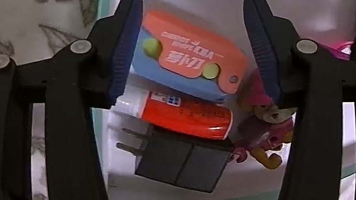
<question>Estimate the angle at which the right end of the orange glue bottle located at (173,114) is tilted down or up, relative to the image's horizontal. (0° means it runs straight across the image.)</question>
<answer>16° down.</answer>
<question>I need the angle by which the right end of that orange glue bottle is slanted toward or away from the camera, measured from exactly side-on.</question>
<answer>2° away.</answer>
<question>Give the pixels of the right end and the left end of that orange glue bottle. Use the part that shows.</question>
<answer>(231,128) and (117,94)</answer>
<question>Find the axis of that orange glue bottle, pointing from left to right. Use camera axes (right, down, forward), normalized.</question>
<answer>x=0.95, y=0.30, z=0.04</answer>
